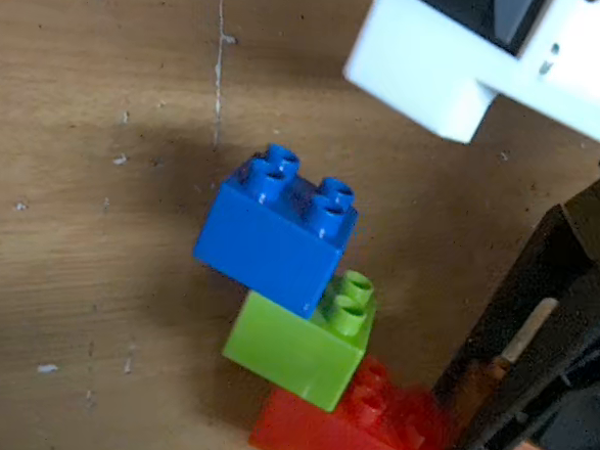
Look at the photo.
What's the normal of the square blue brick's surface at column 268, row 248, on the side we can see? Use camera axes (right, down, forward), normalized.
(-0.17, 0.24, -0.96)

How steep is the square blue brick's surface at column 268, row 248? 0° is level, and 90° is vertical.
49°

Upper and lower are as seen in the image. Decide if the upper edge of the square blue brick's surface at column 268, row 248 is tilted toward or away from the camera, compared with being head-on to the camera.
toward

